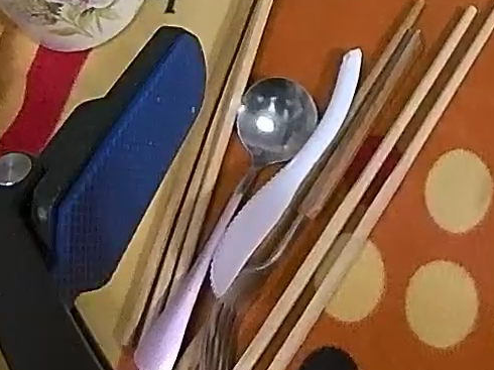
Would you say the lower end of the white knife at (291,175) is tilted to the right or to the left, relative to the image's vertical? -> Left
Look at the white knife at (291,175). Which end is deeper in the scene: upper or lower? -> Upper
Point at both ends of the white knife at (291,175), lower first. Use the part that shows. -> (208,289) and (373,59)
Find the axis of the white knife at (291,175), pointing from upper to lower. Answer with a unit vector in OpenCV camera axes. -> (-0.56, 0.73, -0.39)
